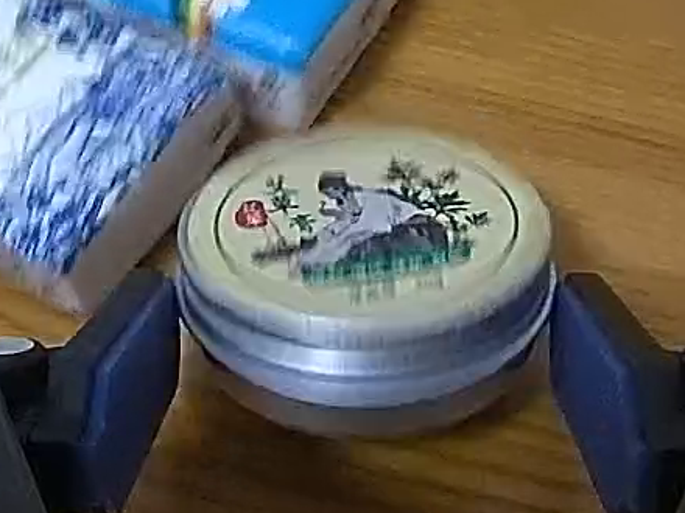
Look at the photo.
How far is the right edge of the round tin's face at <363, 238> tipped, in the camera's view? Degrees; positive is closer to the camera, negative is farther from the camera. -1
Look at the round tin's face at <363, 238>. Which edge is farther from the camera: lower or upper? Upper
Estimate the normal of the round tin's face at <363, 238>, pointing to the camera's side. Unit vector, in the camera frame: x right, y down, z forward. x=0.00, y=-0.73, z=-0.69
